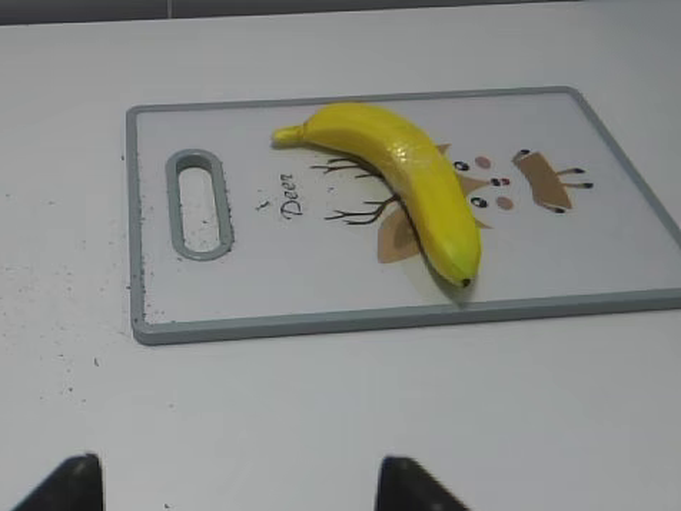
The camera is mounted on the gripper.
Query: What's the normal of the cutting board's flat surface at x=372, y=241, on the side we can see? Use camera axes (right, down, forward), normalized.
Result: (0.10, -0.70, -0.71)
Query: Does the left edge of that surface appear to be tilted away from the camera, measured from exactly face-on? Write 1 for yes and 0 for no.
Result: 0
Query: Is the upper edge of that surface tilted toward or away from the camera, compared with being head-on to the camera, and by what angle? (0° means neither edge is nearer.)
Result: away by 46°
